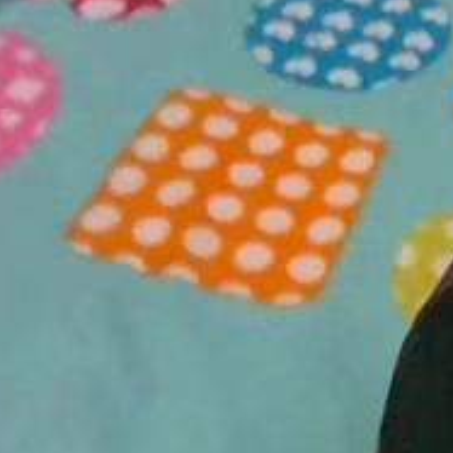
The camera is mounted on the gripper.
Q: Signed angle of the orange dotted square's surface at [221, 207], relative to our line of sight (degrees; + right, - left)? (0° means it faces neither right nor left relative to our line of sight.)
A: -3
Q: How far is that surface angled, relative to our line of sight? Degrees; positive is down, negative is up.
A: -45
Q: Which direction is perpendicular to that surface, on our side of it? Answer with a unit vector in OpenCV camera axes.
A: [-0.03, -0.69, -0.72]
